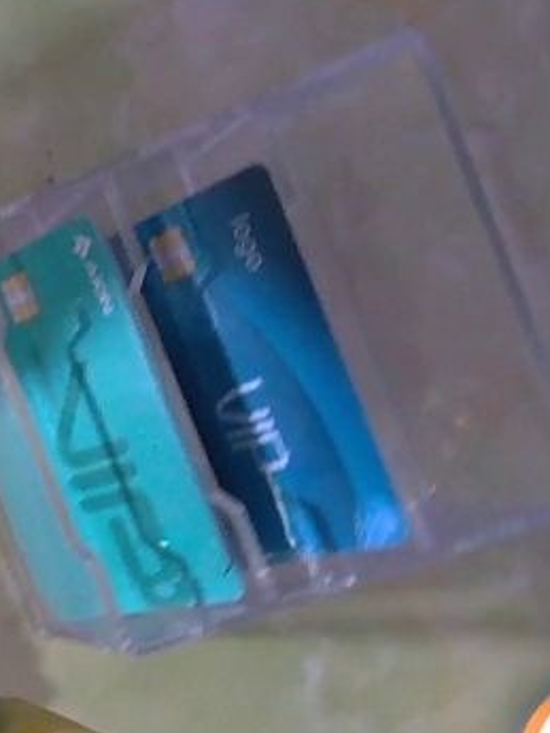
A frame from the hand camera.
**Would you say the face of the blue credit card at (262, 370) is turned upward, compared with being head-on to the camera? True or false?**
false

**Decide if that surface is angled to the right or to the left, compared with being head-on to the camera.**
left

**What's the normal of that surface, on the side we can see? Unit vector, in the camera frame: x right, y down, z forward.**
[-0.30, 0.20, -0.93]

